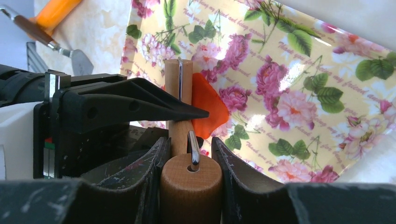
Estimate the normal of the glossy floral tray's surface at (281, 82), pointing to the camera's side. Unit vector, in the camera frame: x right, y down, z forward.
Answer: (-0.60, 0.22, -0.77)
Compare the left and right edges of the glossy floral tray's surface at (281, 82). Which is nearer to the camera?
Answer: The right edge
